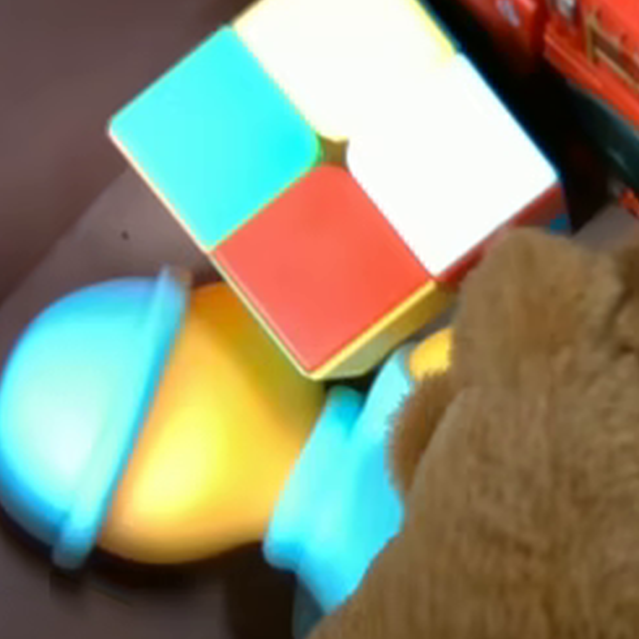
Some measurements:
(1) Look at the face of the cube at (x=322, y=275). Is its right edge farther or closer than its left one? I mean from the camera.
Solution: closer
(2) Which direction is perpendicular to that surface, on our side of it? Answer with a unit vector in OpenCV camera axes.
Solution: [-0.33, -0.05, -0.94]
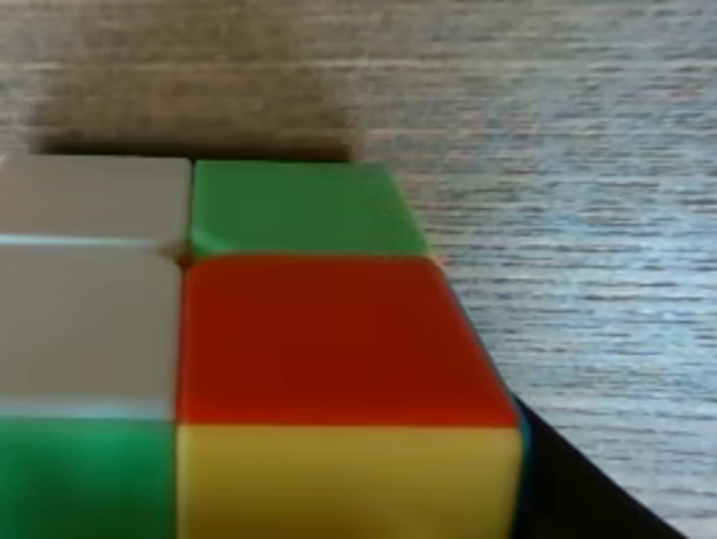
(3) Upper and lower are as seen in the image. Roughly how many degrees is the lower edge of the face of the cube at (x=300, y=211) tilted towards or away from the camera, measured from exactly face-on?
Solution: towards the camera by 66 degrees
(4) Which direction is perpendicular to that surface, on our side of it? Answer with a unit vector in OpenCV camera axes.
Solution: [0.08, -0.88, -0.47]
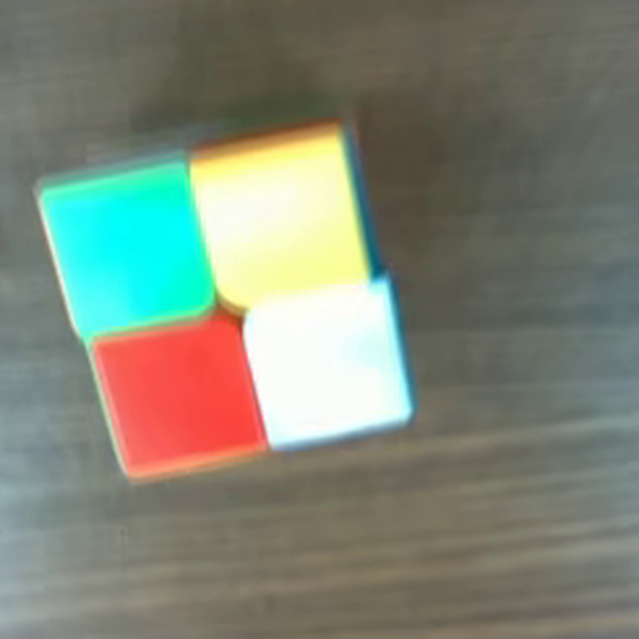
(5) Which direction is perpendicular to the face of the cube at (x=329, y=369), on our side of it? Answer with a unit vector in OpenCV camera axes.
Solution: [0.05, 0.37, -0.93]
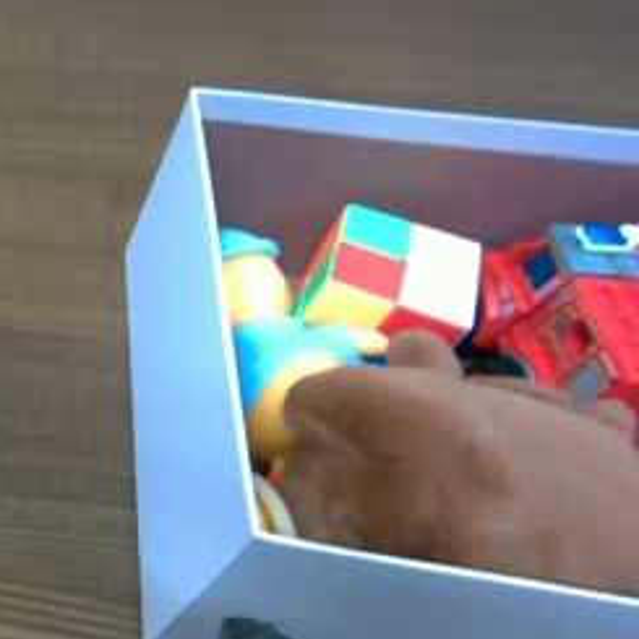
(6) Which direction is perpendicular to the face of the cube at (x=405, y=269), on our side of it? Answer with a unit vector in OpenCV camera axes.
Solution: [0.38, -0.61, -0.70]
